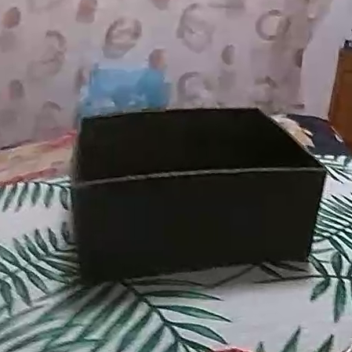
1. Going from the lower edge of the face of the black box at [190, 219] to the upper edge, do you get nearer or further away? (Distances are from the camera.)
nearer
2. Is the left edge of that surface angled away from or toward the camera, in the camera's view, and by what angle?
toward by 12°
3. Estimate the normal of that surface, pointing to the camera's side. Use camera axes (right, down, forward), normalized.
x=0.16, y=0.40, z=-0.91
